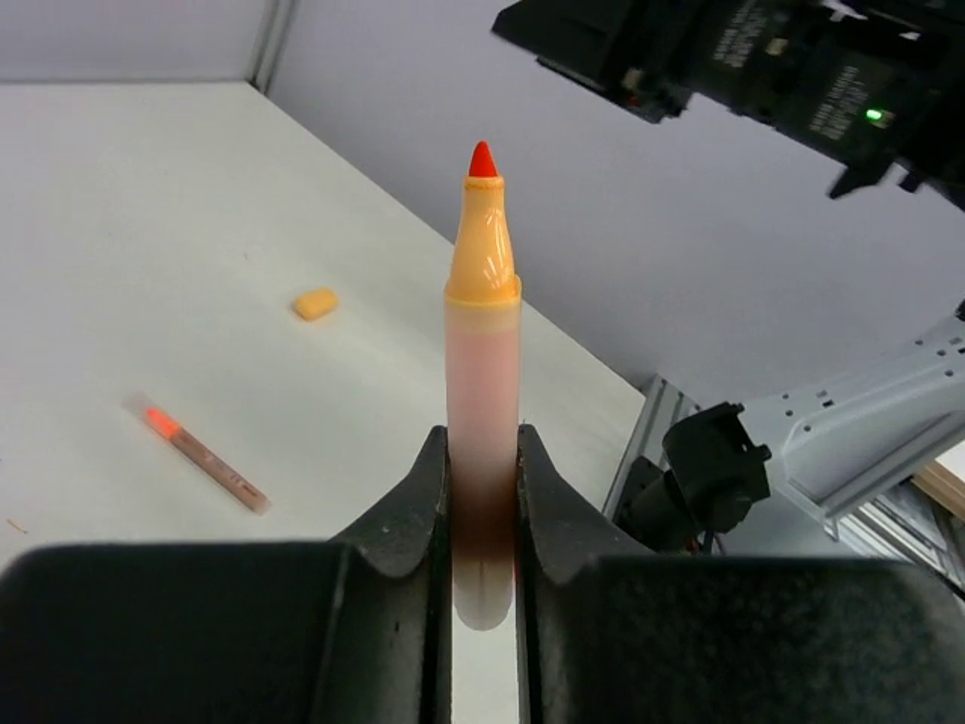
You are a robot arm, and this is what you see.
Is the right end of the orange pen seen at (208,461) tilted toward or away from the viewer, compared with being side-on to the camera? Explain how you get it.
Ends: right (266,509); left (147,410)
Axis, left to right (right, down, forward): (0.79, 0.61, -0.09)
Result: toward

